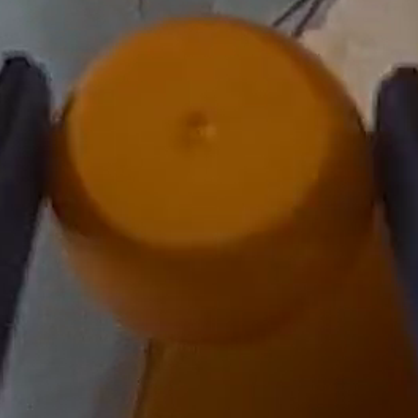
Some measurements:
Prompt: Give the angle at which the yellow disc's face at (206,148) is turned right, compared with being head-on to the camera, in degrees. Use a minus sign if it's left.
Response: -7

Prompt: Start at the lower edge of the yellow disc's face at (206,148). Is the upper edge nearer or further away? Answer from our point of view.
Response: Further away

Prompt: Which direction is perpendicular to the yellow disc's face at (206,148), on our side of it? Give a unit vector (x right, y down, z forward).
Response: (-0.12, -0.24, -0.96)

